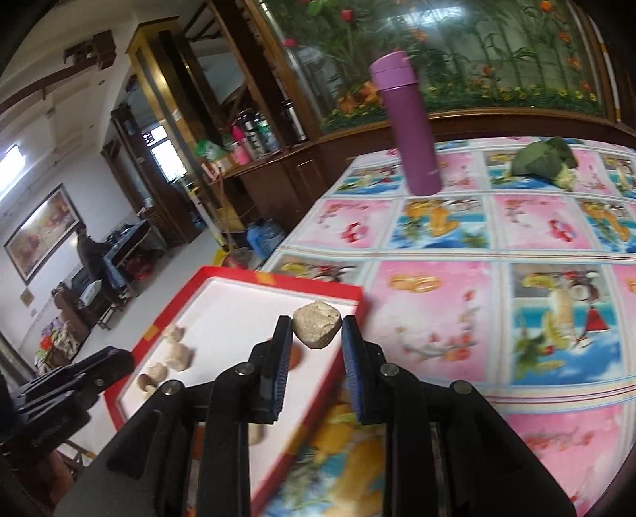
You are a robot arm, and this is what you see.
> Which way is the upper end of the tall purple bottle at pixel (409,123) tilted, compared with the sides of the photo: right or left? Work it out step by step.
Ends: upper (384,54); lower (427,195)
Result: Left.
